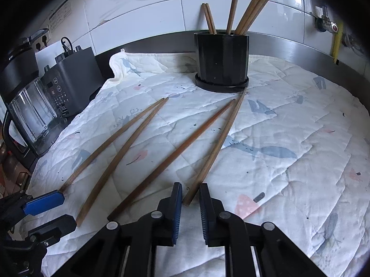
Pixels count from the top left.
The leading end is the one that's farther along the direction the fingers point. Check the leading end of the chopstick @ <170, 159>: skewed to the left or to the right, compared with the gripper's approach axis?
to the right
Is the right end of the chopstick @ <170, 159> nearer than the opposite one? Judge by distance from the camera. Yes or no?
no
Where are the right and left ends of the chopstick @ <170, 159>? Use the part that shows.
<233, 99> and <108, 219>
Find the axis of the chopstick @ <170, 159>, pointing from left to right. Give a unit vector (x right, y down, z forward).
[0.65, -0.60, 0.48]
